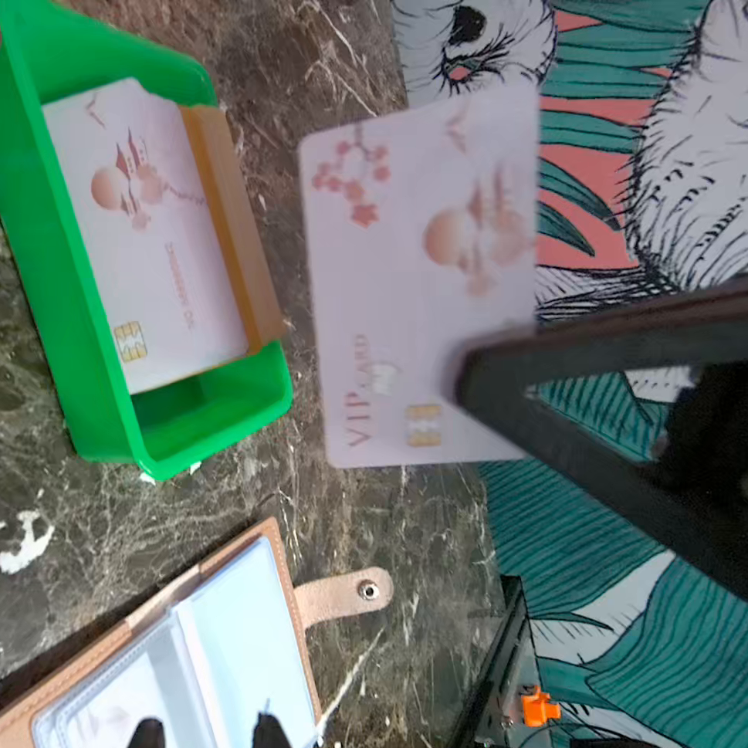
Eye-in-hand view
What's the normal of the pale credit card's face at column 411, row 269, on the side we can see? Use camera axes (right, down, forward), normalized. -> [0.01, 0.21, -0.98]
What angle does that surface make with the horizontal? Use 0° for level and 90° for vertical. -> 71°.
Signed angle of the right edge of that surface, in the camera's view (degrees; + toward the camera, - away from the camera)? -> -4
